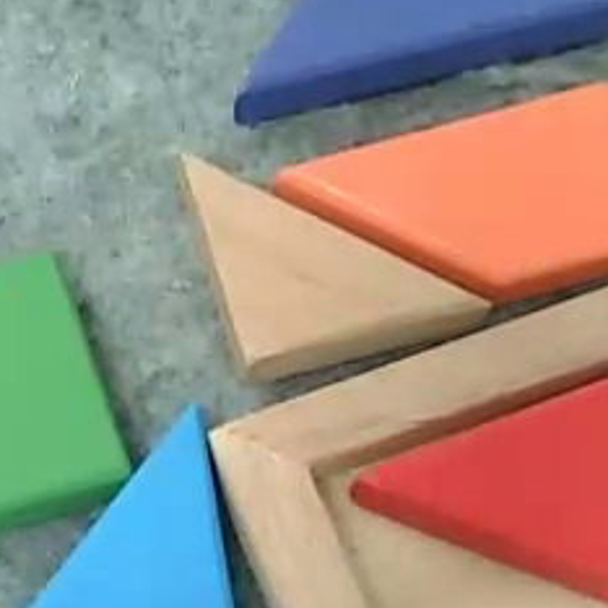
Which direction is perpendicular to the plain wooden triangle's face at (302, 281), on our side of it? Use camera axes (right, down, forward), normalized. x=0.19, y=-0.53, z=-0.82
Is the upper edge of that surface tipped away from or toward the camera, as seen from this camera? away from the camera
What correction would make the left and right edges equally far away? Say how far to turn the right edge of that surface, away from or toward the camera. turn it 13° toward the camera
